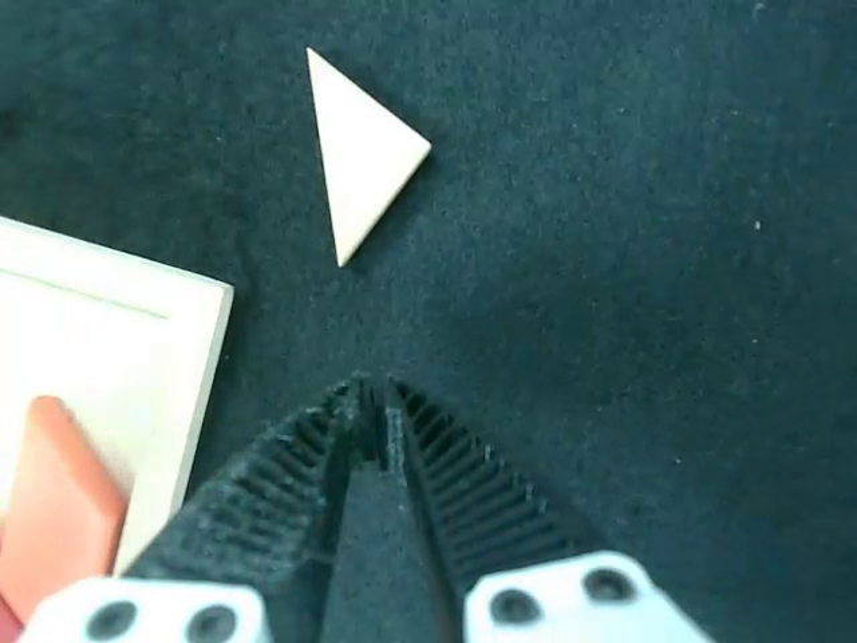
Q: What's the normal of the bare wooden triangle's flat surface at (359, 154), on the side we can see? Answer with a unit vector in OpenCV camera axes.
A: x=-0.01, y=0.15, z=-0.99
